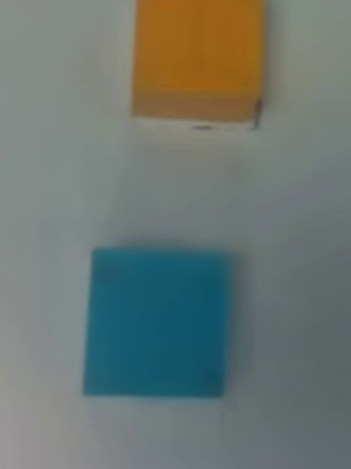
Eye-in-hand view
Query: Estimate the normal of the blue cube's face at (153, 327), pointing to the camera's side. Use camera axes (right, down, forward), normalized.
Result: x=0.09, y=-0.14, z=-0.99
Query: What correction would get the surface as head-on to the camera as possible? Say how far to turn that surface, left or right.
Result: Turn it left by 4°.
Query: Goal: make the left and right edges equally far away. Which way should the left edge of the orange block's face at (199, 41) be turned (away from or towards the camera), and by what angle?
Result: Turn it away from the camera by 5°.
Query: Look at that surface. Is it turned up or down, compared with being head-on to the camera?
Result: Up.
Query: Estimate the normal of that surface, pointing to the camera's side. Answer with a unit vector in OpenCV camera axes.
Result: x=0.06, y=-0.14, z=-0.99
